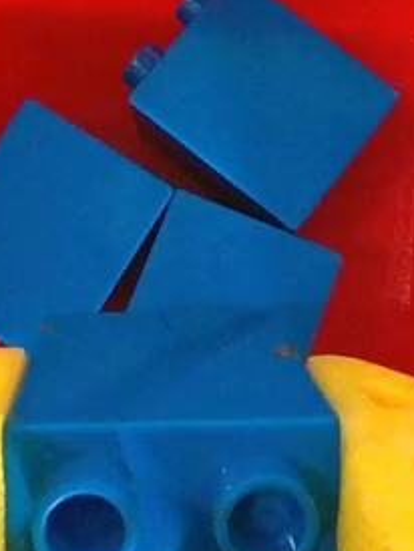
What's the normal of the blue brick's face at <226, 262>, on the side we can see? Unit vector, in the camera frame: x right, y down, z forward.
[0.04, 0.00, -1.00]
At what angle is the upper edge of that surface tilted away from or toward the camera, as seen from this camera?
away by 1 degree
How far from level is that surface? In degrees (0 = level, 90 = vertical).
1 degree
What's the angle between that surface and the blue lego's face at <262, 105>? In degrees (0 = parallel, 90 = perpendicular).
2 degrees
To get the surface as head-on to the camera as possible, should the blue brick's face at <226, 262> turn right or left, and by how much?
turn it left by 4 degrees
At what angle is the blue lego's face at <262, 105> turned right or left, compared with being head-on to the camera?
right by 5 degrees
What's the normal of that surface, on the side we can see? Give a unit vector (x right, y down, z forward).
[0.01, 0.00, -1.00]
